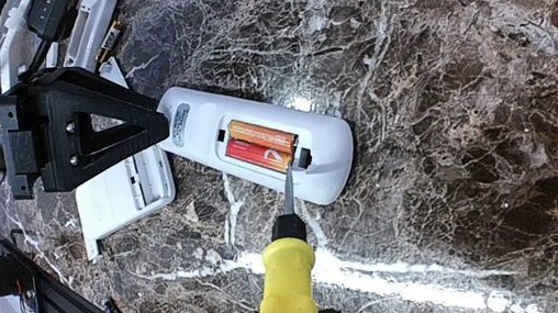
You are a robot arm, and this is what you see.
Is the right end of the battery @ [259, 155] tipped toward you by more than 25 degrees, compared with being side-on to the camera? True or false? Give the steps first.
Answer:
Ends: right [291, 164]; left [227, 147]
Axis, left to right (right, down, forward): x=0.79, y=0.20, z=-0.58
Result: True
